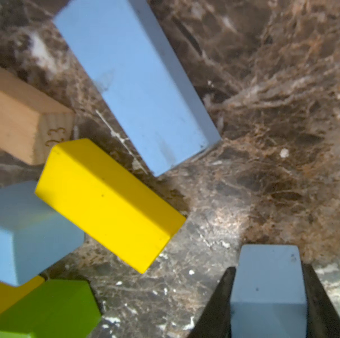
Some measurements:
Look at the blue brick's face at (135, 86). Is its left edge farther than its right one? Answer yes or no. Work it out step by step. Normal (right, down, forward): [-0.53, 0.30, -0.79]
Result: Yes.
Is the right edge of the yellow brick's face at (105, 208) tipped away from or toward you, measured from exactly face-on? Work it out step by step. Normal (right, down, forward): [-0.51, 0.31, -0.80]
Result: Toward.
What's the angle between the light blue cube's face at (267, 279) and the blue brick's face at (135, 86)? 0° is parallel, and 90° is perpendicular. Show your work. Normal (right, down, forward): [-0.15, -0.93, -0.34]
Other normal: [-0.53, 0.30, -0.79]
Result: 86 deg.
